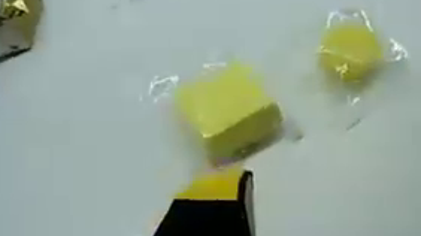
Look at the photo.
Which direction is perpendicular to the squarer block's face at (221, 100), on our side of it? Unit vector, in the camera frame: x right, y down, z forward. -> x=-0.18, y=-0.59, z=-0.78
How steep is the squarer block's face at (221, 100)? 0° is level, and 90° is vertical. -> 2 degrees
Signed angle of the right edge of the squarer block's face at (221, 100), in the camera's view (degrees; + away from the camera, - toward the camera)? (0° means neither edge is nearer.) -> -11
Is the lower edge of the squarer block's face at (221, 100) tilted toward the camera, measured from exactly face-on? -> yes
